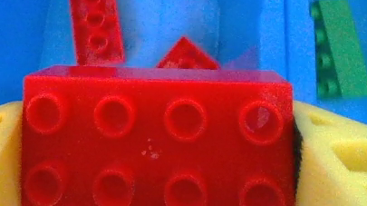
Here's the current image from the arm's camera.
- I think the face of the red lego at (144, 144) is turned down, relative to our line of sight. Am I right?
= yes
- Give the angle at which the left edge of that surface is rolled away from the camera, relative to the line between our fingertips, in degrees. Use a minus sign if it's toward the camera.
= 2
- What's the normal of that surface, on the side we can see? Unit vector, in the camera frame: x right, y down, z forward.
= x=0.05, y=0.26, z=-0.96
